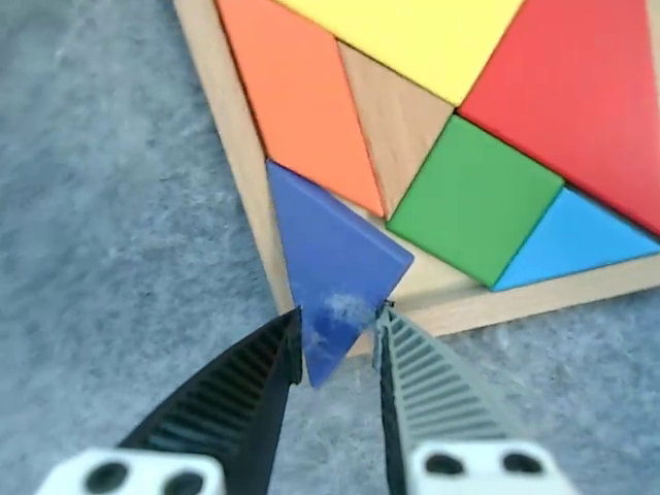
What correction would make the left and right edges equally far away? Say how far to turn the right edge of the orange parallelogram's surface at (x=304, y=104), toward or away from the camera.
turn it 7 degrees away from the camera
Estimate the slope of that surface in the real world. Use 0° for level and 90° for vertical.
2 degrees
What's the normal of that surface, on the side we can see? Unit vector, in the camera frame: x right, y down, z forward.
[-0.07, 0.26, -0.96]
